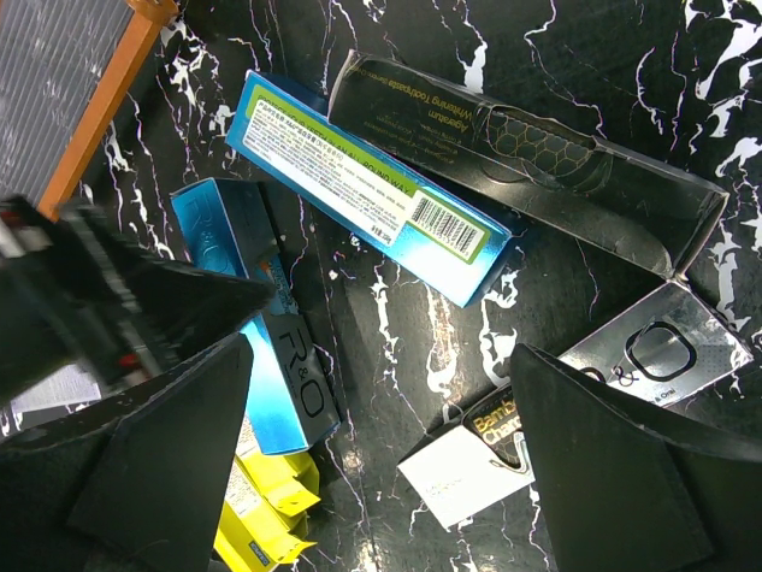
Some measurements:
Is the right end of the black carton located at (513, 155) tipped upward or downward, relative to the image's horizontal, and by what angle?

24 degrees downward

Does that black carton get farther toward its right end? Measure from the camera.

no

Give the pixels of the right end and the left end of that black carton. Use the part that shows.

(705, 241) and (337, 79)

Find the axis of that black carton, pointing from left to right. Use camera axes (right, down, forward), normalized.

(0.81, 0.48, -0.33)

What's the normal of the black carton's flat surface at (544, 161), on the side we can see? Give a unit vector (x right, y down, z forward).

(-0.44, 0.15, -0.88)

